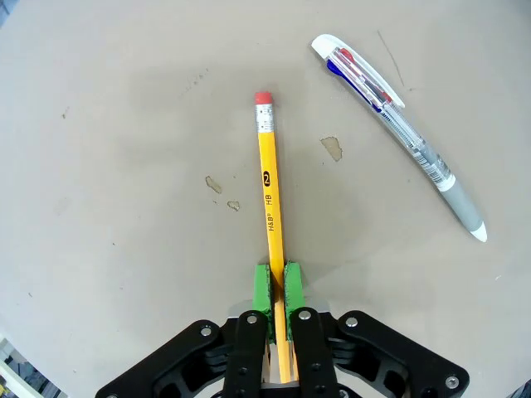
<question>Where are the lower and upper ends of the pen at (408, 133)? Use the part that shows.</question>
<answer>(483, 243) and (318, 35)</answer>
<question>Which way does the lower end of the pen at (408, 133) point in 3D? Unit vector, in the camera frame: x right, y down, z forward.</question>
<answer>[0.73, 0.66, 0.20]</answer>
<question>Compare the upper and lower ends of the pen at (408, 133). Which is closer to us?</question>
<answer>the upper end</answer>
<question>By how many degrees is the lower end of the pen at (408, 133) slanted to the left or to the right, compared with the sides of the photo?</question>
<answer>39 degrees to the right</answer>
